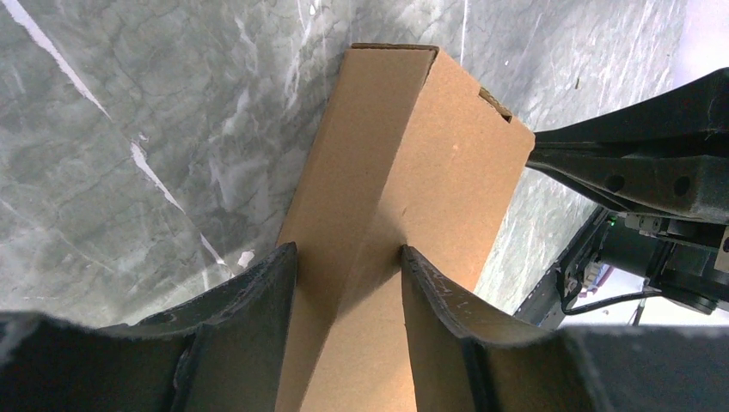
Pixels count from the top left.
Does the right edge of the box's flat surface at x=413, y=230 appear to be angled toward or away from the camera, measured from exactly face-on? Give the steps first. Normal (right, down, forward): [0.66, 0.30, -0.69]
Result: Away
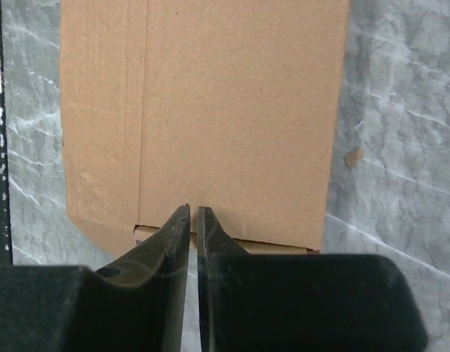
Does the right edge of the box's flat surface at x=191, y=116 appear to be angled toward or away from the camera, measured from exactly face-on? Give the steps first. Normal (right, down, forward): [-0.17, 0.13, -0.98]
Result: Toward
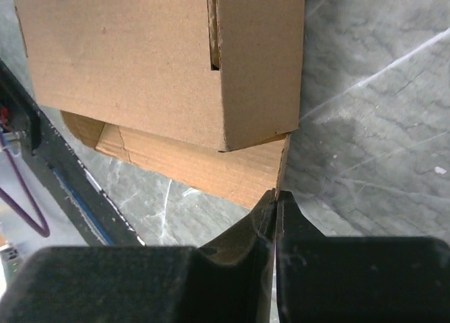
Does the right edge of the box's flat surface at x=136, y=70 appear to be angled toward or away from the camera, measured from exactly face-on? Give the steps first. Normal (right, down, forward): [-0.71, 0.25, -0.66]
Result: Toward
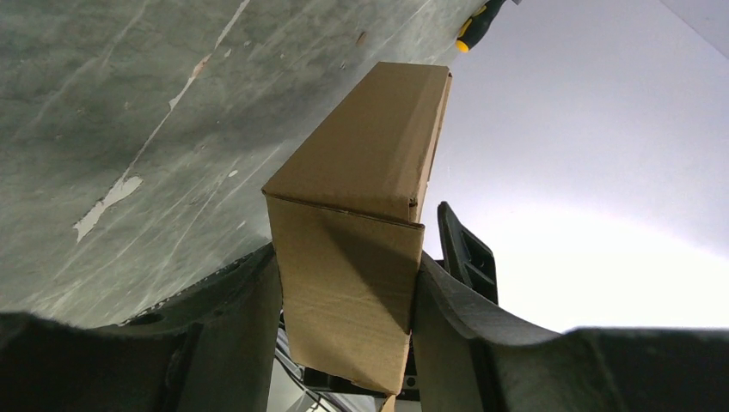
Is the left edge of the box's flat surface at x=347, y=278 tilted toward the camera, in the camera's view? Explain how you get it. Normal (right, down, forward): [-0.24, 0.51, -0.83]
Result: No
